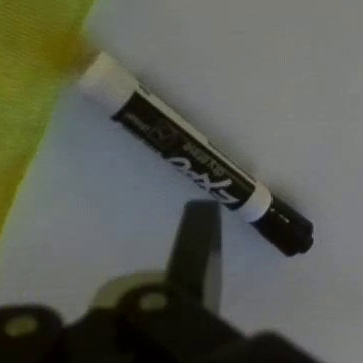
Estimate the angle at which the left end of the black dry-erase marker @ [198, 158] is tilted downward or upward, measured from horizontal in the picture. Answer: Up by 39°
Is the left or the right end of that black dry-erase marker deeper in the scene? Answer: Right
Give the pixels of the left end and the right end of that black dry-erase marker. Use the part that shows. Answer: [85, 66] and [309, 248]
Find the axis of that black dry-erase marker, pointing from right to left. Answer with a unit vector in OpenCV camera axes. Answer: [-0.73, -0.58, -0.37]
